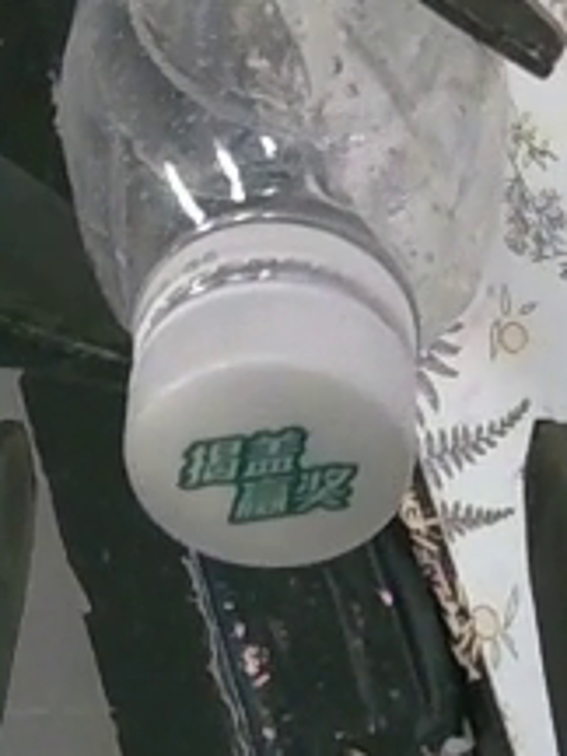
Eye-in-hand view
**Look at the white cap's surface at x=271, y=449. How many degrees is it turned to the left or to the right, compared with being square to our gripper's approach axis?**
left by 2 deg

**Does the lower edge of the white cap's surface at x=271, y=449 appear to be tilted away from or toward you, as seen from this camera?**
away

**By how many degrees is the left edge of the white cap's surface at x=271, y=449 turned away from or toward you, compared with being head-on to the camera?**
away by 3 deg

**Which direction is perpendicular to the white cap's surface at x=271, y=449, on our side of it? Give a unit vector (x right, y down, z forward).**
(-0.04, 0.60, -0.80)

